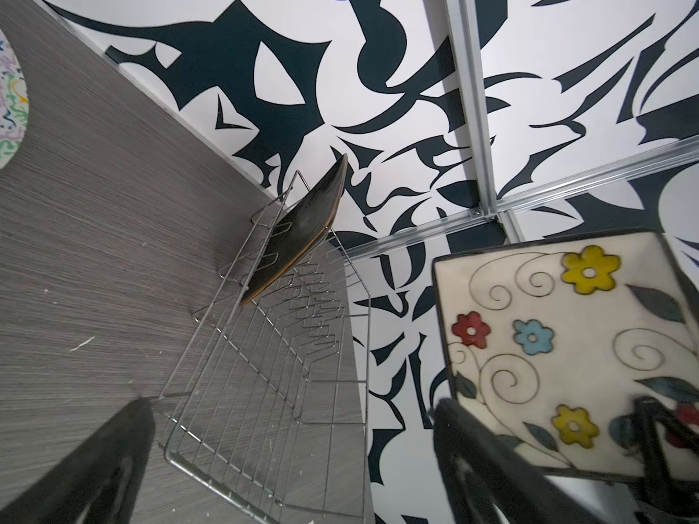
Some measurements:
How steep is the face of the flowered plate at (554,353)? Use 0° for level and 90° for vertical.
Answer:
83 degrees
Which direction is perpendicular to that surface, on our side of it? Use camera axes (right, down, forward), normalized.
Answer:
(-0.26, -0.23, -0.94)
